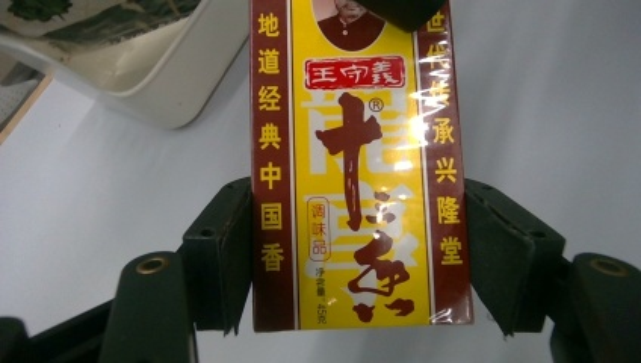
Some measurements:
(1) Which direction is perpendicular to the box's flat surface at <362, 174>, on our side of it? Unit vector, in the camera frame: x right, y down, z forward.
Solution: x=-0.01, y=-0.07, z=-1.00
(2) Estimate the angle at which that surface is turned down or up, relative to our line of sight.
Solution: 5 degrees up
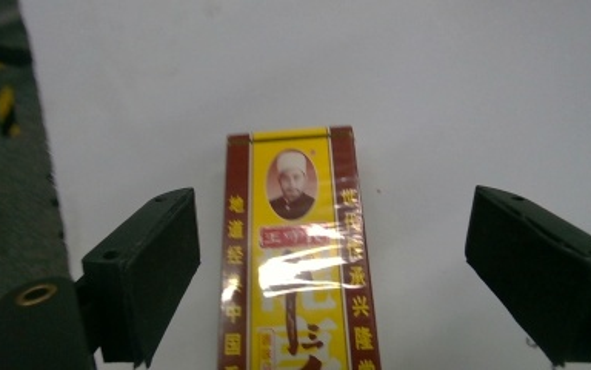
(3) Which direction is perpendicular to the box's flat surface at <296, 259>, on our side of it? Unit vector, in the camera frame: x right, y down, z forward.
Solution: x=-0.07, y=-0.40, z=-0.92
